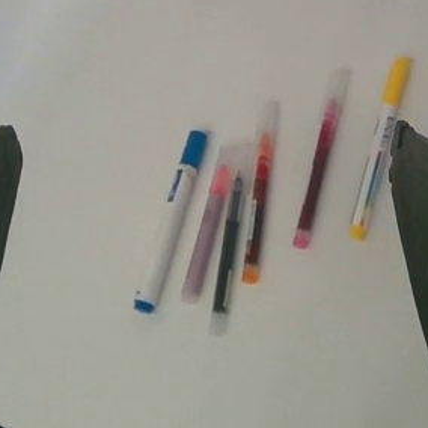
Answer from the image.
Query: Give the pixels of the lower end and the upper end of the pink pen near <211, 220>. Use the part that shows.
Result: <187, 303> and <233, 142>
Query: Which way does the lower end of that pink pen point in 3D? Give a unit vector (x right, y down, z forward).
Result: x=-0.26, y=0.91, z=-0.34
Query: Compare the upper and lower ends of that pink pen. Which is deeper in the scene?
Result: the upper end
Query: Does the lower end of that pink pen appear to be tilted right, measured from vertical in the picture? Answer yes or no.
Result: no
